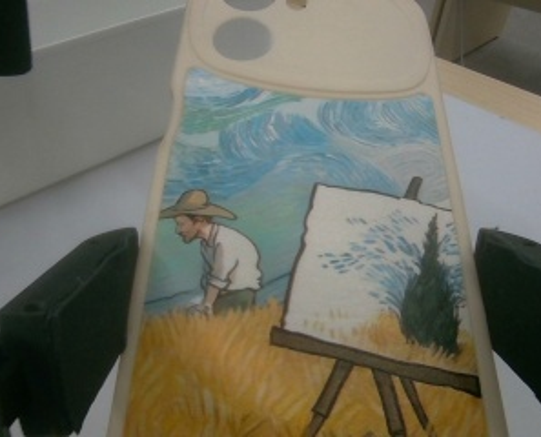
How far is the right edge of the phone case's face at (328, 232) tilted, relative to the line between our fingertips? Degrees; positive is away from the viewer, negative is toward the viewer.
1
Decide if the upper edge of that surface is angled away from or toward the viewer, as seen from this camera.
away
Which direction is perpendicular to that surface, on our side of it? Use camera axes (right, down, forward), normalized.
[0.02, -0.44, -0.90]
